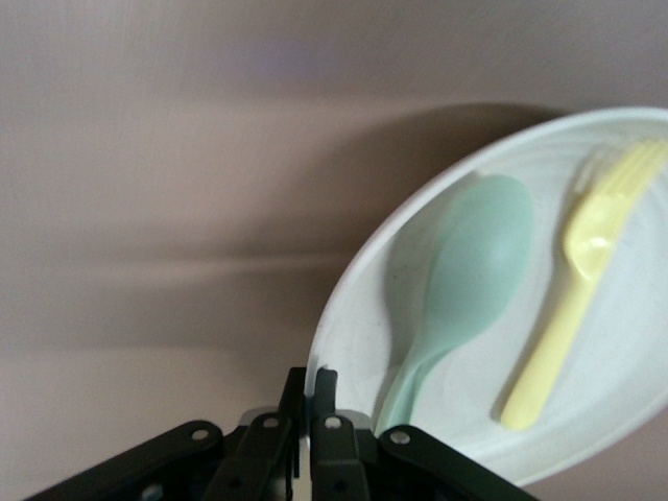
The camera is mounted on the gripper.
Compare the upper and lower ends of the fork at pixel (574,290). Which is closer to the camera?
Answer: Upper
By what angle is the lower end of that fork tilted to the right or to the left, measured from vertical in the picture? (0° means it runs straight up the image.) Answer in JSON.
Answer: {"direction": "left", "degrees": 22}
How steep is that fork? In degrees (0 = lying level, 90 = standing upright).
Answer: 4°
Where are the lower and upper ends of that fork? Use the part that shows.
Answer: (517,433) and (635,135)
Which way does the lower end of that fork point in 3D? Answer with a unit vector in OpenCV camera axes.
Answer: [-0.06, 0.89, 0.45]
